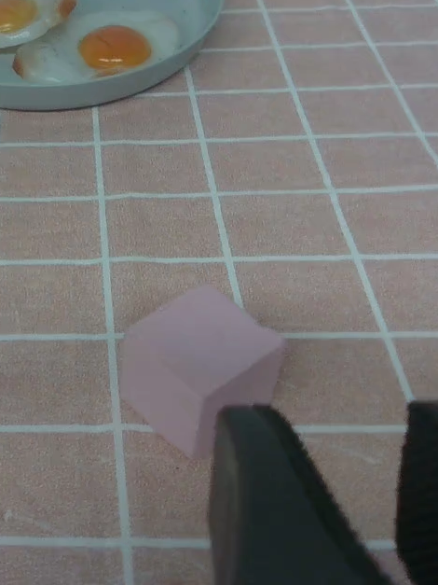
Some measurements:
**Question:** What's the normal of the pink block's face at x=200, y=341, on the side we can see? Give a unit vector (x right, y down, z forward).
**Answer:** [0.13, -0.69, -0.71]

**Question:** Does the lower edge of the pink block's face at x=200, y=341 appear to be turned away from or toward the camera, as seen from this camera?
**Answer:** toward the camera

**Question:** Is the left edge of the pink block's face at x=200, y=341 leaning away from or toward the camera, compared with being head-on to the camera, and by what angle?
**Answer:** 9° toward the camera

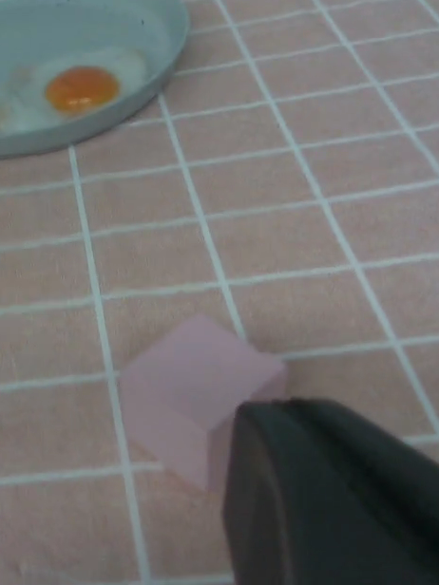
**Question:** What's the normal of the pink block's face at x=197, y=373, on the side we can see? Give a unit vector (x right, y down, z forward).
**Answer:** [0.03, -0.71, -0.70]

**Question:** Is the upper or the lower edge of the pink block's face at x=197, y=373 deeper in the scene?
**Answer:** the upper edge

